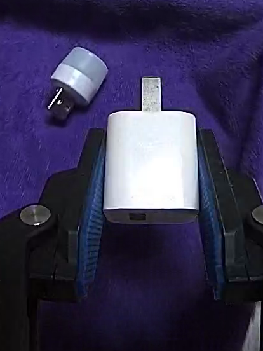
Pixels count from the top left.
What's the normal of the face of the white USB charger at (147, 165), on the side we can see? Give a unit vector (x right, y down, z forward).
(-0.09, -0.19, -0.98)

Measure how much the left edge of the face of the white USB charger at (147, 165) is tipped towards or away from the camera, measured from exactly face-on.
3° away from the camera

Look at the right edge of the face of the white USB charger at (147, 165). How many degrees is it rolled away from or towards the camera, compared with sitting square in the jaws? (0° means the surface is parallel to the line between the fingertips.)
3° towards the camera

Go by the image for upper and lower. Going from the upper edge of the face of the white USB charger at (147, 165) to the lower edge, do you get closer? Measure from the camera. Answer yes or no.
yes

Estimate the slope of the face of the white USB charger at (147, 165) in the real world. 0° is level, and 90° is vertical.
7°

